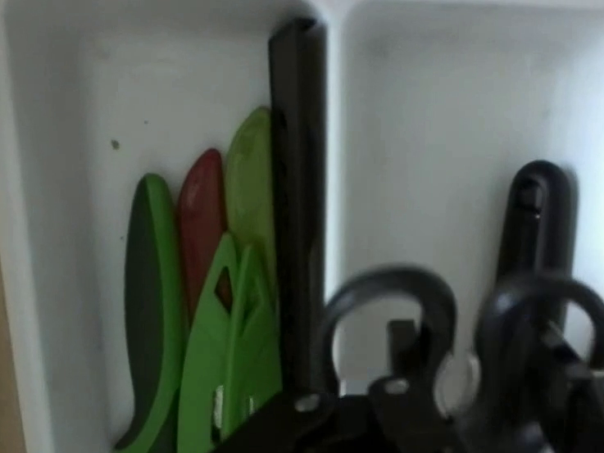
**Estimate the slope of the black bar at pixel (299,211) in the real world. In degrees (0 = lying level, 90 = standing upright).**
1°

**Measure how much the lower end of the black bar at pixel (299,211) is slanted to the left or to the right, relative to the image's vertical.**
0°

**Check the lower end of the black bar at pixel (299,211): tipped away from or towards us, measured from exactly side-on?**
away

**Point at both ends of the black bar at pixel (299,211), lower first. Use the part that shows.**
(300,390) and (297,16)

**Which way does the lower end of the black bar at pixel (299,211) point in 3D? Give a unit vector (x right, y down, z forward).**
(0.00, 0.99, 0.16)

